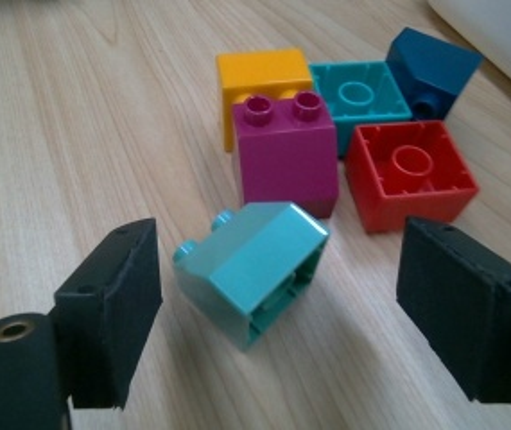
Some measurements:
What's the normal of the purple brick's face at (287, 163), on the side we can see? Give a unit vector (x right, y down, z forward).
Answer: (0.15, 0.21, -0.97)
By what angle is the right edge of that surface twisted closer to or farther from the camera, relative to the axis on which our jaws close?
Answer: 7 deg farther from the camera.
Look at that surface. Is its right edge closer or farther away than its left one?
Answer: Farther away.
